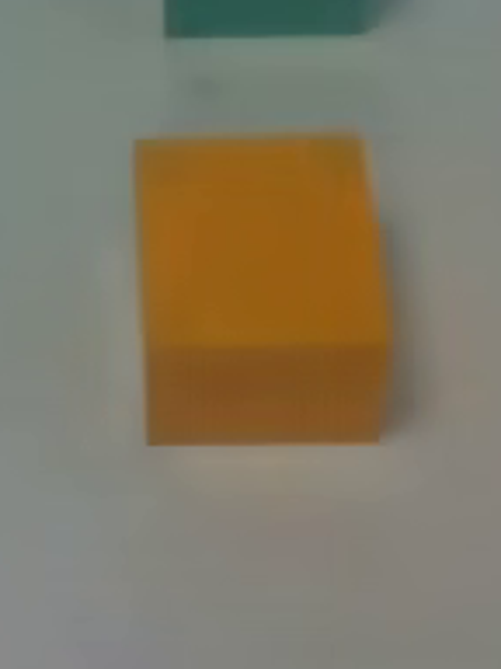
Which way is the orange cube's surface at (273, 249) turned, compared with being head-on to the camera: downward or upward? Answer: Up
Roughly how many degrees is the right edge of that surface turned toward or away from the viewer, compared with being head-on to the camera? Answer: 3° away
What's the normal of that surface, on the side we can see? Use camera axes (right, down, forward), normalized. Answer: [0.04, -0.41, -0.91]
